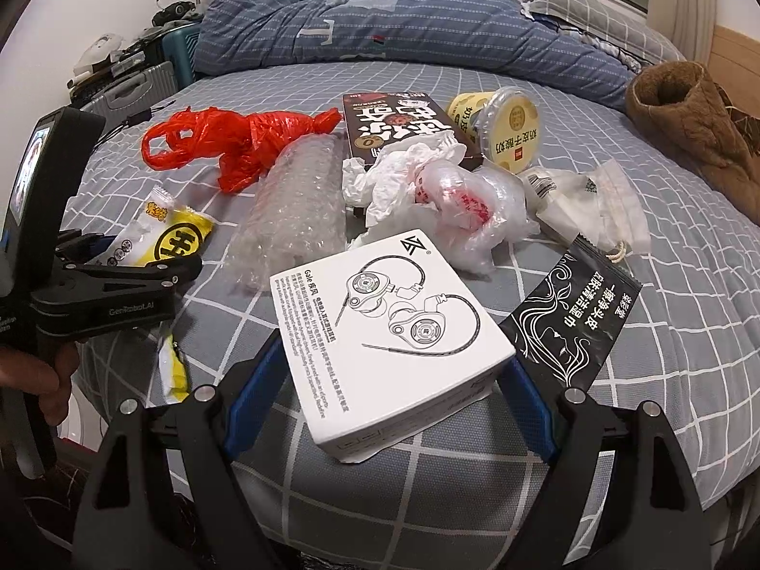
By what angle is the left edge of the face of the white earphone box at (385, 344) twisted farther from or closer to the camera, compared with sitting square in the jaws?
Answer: Farther from the camera by 2°.
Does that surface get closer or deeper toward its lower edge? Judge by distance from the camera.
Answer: Closer.
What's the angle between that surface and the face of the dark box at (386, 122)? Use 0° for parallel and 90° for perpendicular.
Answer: 5°.
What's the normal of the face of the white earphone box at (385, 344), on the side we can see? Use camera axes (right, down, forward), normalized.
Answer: [-0.06, -0.63, -0.77]
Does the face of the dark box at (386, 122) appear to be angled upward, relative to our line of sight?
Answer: Yes.
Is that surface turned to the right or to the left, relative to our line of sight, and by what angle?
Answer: 0°.
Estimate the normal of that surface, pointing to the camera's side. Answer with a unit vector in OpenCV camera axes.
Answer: [-0.02, -0.58, -0.82]
